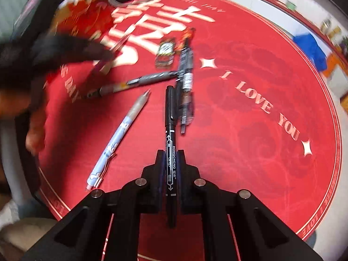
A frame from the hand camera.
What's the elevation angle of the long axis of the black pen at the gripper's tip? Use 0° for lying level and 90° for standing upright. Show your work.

Ends: lower [172, 227]; upper [170, 85]
Axis, upper to lower (right, down, forward): x=0.02, y=0.92, z=-0.38
Up: x=-0.03, y=-0.34, z=-0.94
Result: 2 degrees.

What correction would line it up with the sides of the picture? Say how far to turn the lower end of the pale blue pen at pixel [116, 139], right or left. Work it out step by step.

Ends: lower [88, 190]; upper [149, 89]
Result: Turn it right by 31 degrees.

